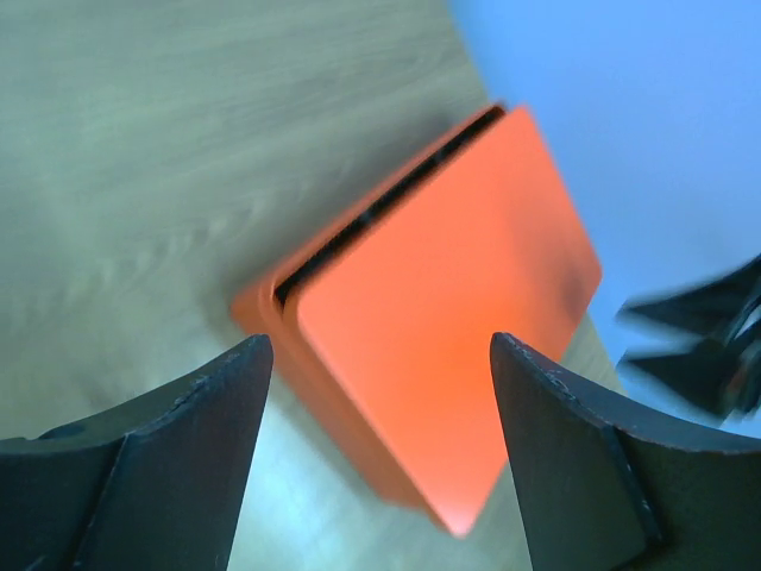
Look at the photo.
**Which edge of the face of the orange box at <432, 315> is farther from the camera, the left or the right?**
Right

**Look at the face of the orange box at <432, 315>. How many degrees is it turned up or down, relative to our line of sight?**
10 degrees up

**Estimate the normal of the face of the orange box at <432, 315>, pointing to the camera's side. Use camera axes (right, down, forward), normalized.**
x=0.60, y=-0.17, z=-0.78

